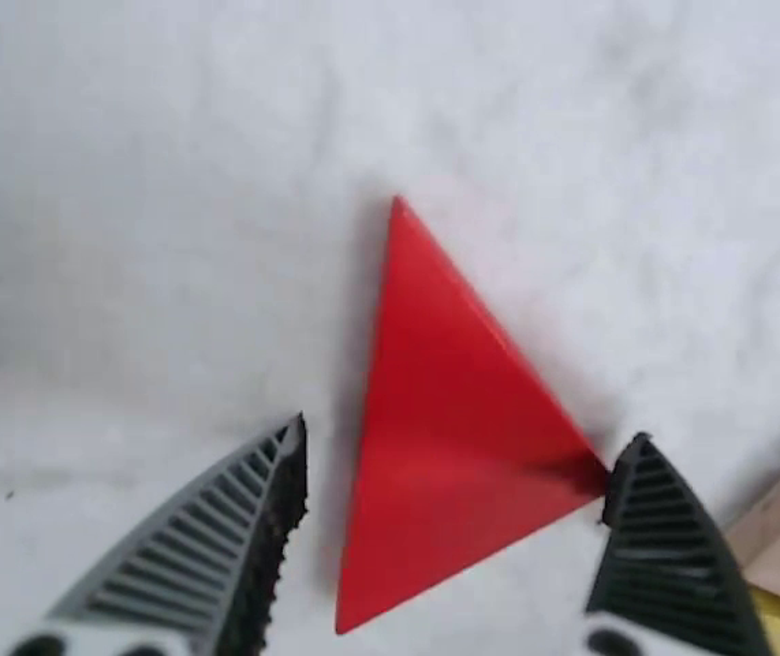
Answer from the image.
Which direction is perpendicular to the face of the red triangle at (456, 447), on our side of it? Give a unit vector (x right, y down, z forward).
x=0.01, y=0.43, z=-0.90
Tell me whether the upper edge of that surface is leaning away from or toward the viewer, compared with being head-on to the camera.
toward
